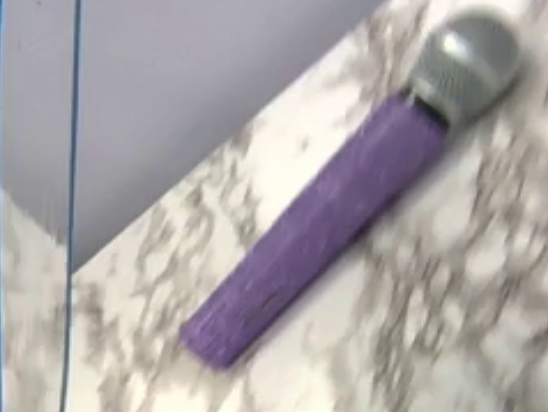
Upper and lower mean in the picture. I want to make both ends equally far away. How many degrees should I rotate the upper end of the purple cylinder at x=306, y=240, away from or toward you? turn it 4° away from me
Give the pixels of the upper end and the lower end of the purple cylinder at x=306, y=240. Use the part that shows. x=425, y=110 and x=199, y=356
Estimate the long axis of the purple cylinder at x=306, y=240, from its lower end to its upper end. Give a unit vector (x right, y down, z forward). x=0.66, y=-0.75, z=-0.07
